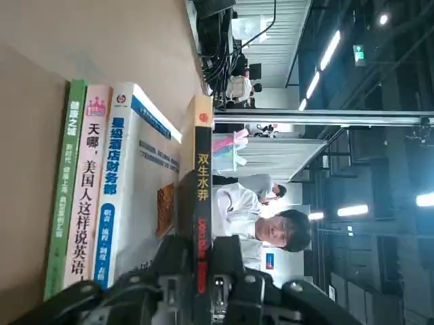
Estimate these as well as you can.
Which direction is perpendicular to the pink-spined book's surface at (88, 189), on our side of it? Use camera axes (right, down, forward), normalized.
x=-0.06, y=-0.16, z=-0.98
